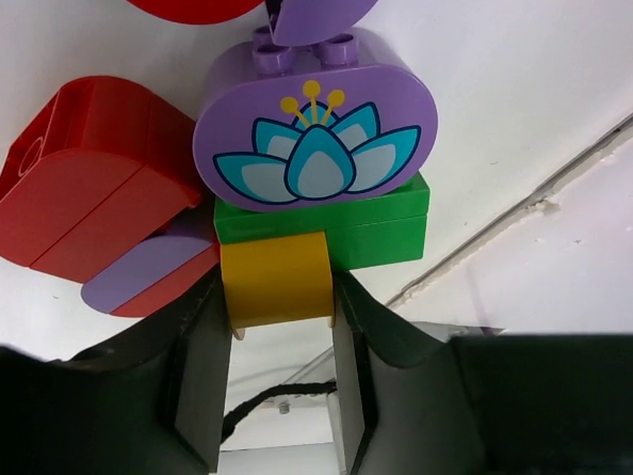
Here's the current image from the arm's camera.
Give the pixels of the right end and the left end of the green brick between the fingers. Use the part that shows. (430,202) and (216,232)
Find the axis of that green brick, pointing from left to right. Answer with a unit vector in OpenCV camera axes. [0.99, -0.14, 0.03]
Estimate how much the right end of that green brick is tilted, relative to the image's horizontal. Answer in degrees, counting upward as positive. 8
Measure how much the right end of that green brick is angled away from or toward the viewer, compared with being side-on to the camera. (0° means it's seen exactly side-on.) away from the viewer by 3°
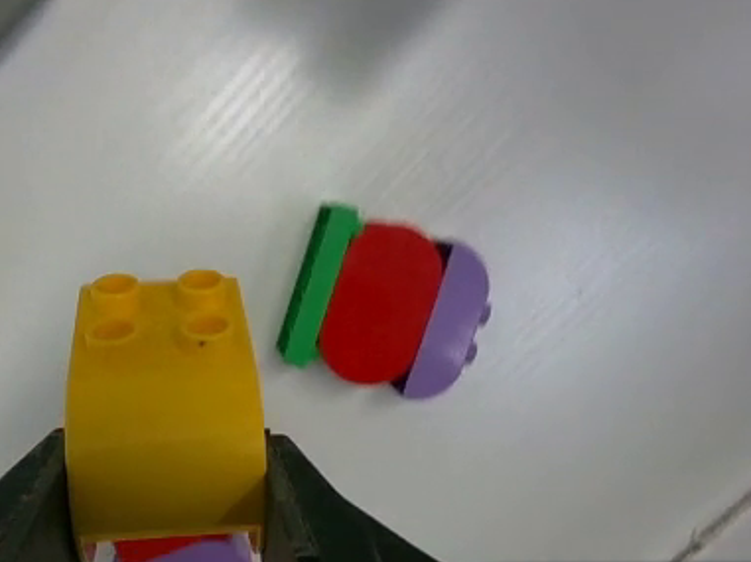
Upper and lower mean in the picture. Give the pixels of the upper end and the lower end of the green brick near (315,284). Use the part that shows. (340,203) and (290,363)
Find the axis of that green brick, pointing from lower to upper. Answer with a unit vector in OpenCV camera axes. [0.29, -0.96, 0.06]
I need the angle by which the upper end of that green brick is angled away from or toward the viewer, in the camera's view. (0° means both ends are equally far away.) away from the viewer by 2°
